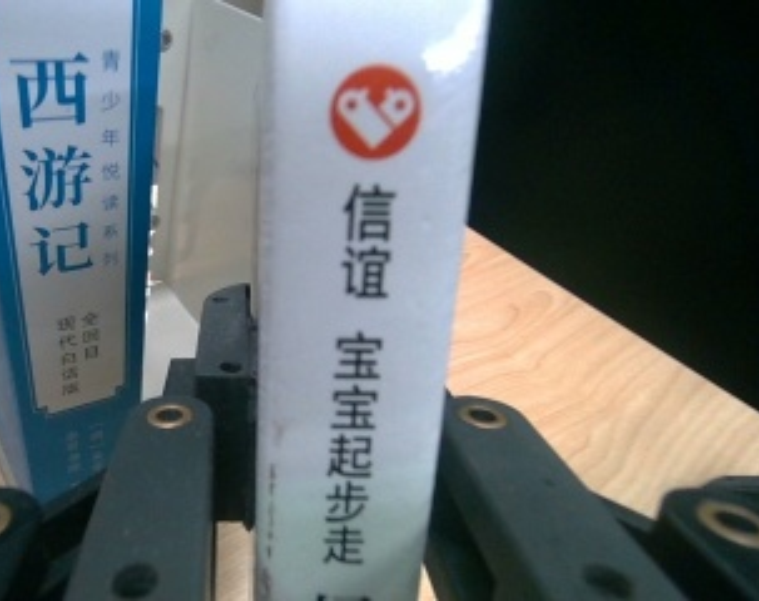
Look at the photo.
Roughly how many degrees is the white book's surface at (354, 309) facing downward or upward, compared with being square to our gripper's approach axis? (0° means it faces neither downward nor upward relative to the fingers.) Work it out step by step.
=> Normal (right, down, forward): (0.19, 0.32, -0.93)
Fingers: (-0.24, -0.30, 0.92)
Result: 1 degree down.
